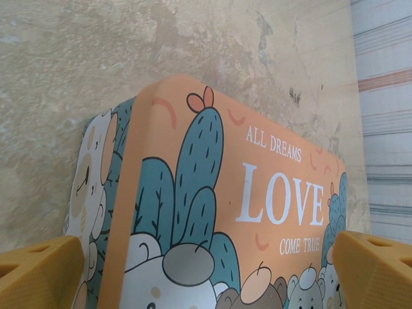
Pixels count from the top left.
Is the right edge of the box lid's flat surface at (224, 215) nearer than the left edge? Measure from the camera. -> No
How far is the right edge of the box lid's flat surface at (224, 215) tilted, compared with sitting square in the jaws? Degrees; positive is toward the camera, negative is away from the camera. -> -45
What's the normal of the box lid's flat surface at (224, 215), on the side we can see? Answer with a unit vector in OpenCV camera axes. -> x=0.70, y=-0.08, z=-0.71
